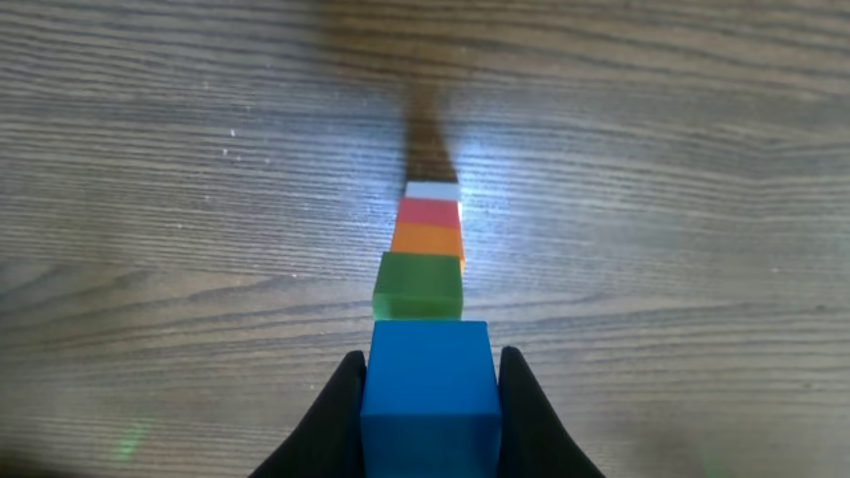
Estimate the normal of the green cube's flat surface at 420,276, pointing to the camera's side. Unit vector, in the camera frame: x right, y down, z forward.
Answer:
(0.05, -0.81, -0.58)
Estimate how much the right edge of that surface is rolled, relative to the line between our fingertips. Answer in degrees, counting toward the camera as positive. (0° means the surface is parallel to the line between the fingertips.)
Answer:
-2
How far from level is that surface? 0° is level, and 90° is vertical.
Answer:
80°
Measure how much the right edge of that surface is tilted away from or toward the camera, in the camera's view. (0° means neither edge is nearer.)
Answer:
Away from the camera by 4°
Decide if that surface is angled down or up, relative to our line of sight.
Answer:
Up
